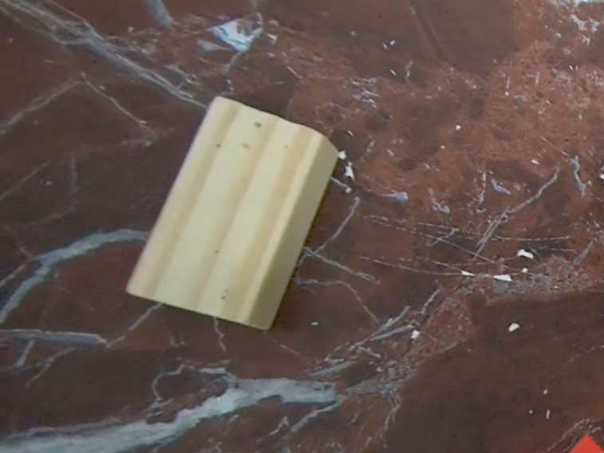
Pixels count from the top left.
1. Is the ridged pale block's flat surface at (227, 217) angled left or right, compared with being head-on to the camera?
left
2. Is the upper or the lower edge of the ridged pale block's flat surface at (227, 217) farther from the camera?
the upper edge
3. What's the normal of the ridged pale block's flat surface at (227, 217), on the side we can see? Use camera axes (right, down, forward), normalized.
x=-0.35, y=-0.28, z=-0.89
